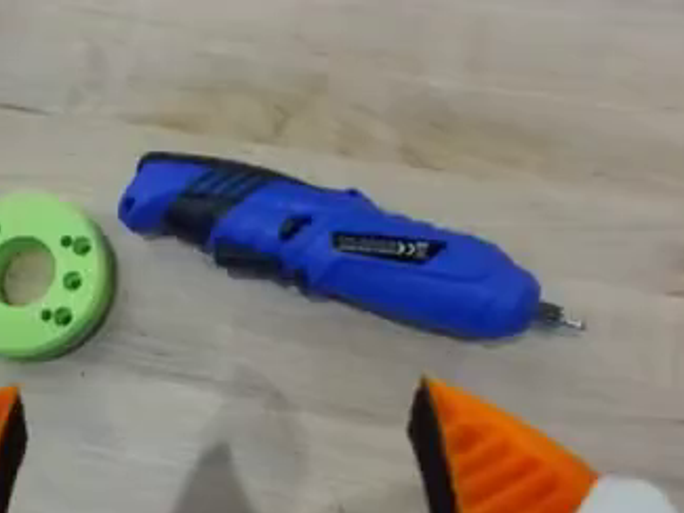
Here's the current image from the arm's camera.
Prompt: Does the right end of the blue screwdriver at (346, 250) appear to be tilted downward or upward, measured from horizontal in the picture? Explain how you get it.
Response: Ends: right (583, 328); left (127, 177)
Result: down

